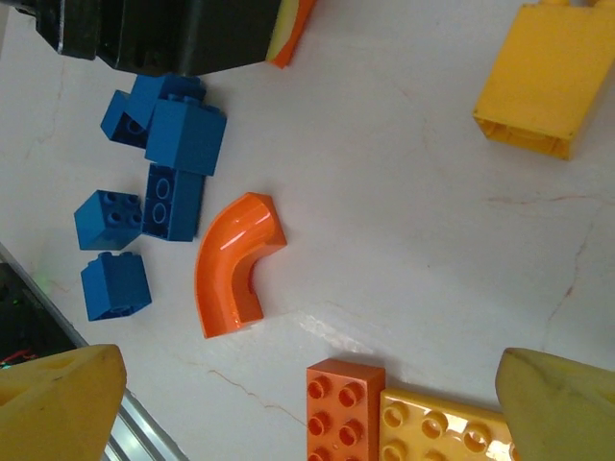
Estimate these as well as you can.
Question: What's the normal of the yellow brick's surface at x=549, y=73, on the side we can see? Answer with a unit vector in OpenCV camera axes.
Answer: x=-0.56, y=-0.06, z=-0.83

